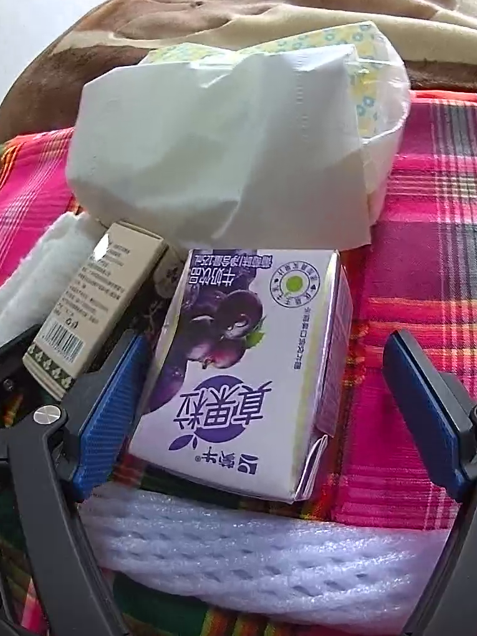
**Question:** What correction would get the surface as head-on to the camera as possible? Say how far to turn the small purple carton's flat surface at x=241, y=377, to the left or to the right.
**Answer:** turn it 19 degrees right

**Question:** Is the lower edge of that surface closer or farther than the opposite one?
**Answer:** closer

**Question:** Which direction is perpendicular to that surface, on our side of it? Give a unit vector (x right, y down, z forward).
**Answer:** [-0.32, -0.42, -0.85]

